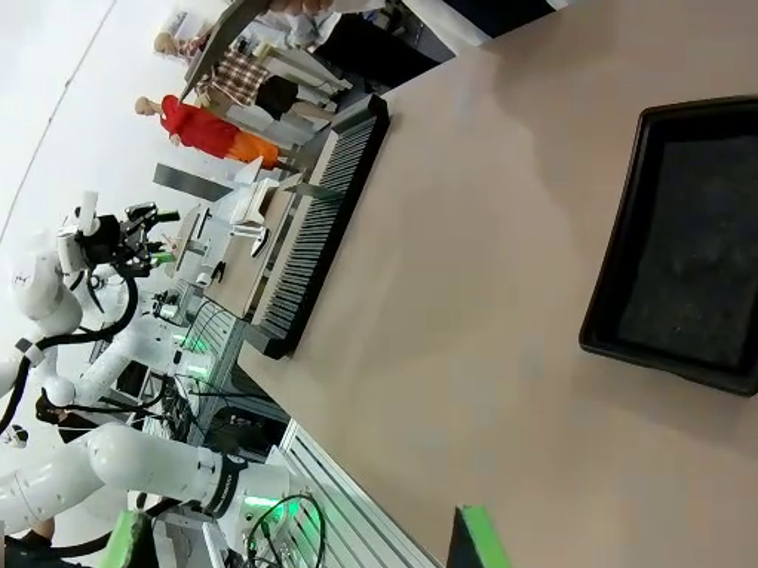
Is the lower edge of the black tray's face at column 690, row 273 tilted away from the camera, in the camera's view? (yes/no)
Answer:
No.
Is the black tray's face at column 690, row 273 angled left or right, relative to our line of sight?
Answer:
Left.
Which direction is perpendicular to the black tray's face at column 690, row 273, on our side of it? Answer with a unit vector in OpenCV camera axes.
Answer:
(-0.81, -0.39, -0.43)
